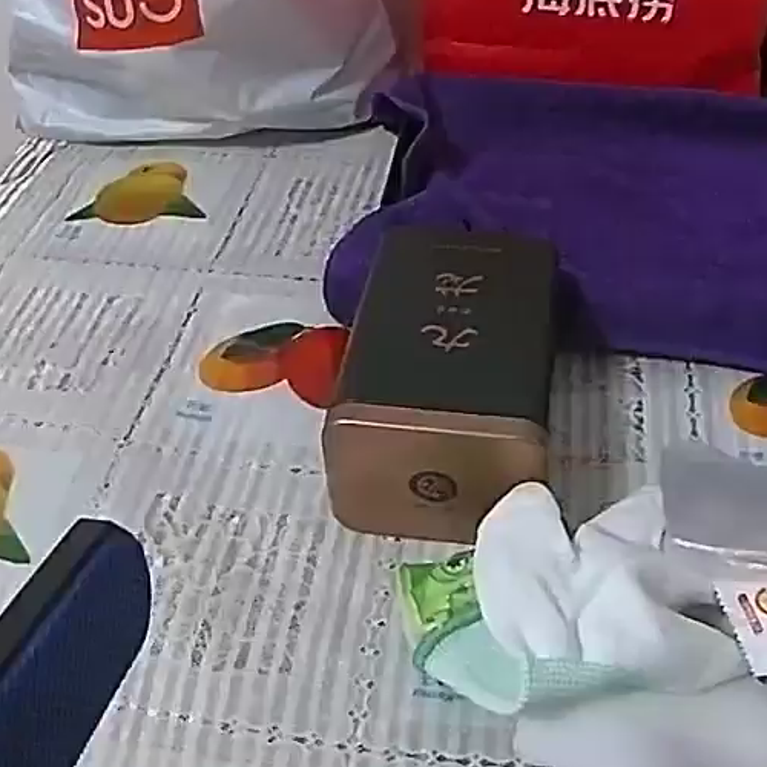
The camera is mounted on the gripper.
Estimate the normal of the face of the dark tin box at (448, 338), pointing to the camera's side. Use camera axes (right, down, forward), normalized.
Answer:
x=-0.04, y=-0.71, z=-0.70
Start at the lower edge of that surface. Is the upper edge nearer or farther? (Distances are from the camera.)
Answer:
Farther
